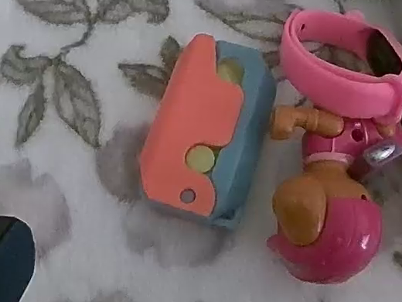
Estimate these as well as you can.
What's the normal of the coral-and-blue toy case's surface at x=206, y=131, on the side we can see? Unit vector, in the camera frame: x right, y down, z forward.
[-0.02, -0.29, -0.96]
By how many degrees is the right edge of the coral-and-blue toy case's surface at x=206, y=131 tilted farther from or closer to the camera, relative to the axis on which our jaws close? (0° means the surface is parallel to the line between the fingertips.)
1 degree farther from the camera
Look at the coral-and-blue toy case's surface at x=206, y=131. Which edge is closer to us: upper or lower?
The lower edge
